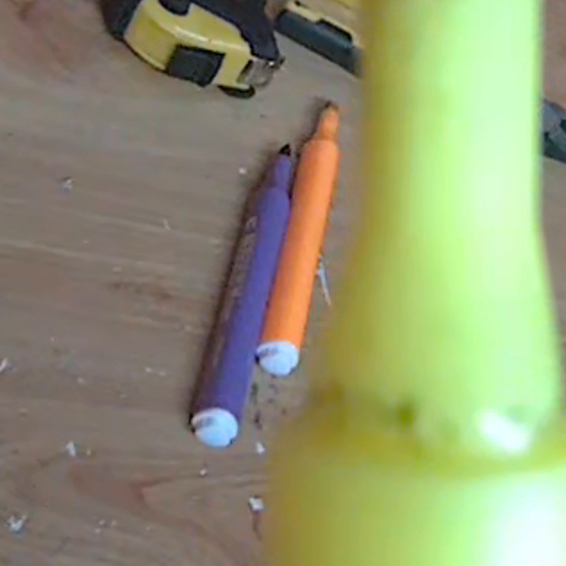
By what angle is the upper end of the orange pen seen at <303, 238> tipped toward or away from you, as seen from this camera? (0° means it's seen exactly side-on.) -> 38 degrees away from me
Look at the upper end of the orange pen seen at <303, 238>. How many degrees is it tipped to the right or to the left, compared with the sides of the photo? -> 11 degrees to the right
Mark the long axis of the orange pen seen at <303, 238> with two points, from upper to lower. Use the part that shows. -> <330, 104> and <275, 375>
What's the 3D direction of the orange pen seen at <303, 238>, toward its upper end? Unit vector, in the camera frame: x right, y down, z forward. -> [0.17, -0.79, 0.58]
